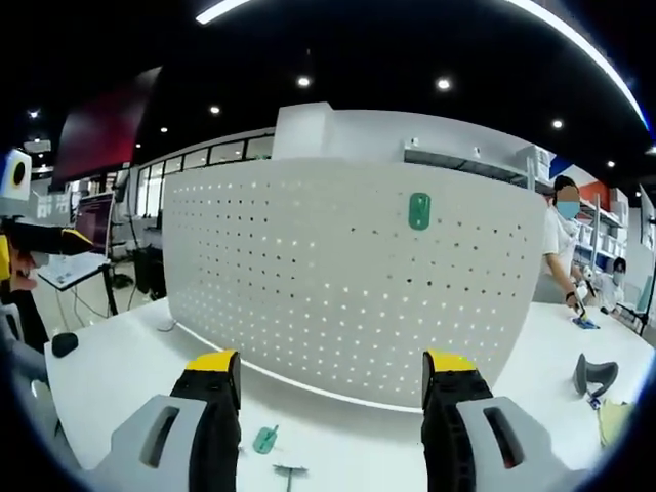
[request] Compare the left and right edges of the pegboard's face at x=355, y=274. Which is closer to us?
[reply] The right edge.
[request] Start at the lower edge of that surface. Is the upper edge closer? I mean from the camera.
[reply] Yes.
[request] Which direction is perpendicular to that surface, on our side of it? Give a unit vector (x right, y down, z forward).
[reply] (-0.32, 0.11, -0.94)
